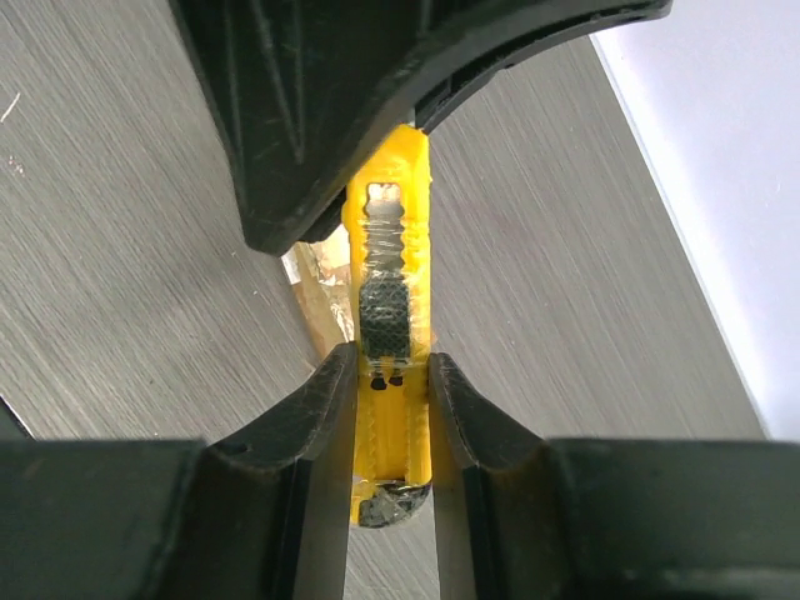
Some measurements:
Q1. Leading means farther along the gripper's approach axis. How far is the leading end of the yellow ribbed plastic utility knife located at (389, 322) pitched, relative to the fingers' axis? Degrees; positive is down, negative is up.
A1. -44

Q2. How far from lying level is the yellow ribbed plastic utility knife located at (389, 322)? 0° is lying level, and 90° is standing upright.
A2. 8 degrees

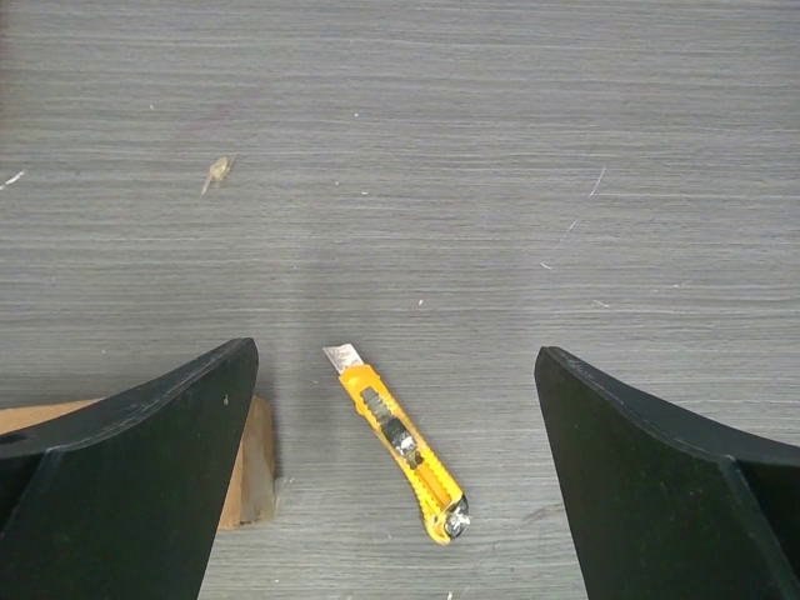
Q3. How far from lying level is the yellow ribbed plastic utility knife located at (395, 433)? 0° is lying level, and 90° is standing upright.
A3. 1 degree

